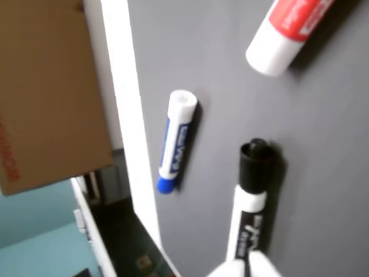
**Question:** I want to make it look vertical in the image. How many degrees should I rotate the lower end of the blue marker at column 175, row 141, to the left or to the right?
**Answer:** turn it right by 12 degrees

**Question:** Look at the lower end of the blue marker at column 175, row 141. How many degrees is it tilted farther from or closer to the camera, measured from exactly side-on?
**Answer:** farther by 48 degrees

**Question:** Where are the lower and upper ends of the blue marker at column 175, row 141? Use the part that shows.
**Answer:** column 164, row 194 and column 185, row 90

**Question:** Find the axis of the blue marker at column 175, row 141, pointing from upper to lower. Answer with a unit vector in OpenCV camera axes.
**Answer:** (-0.16, 0.70, 0.70)

